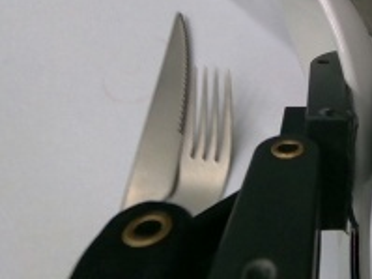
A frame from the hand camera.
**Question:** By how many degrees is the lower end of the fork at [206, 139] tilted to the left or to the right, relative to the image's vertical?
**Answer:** left by 6 degrees

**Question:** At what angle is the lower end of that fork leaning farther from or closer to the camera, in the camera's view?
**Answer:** closer by 22 degrees

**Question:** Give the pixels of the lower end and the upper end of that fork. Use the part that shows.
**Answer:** [198, 214] and [213, 69]

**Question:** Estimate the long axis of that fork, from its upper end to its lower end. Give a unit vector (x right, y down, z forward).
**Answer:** x=-0.09, y=0.93, z=-0.36

